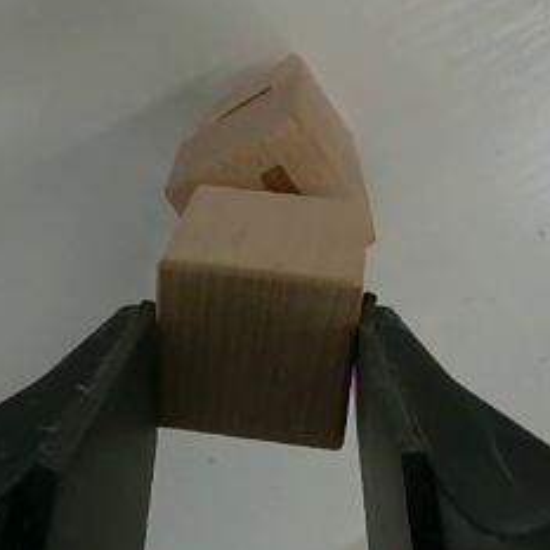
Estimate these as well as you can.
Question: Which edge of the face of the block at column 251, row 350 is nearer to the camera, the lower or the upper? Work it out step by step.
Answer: Normal (right, down, forward): x=-0.15, y=0.46, z=-0.88
Result: upper

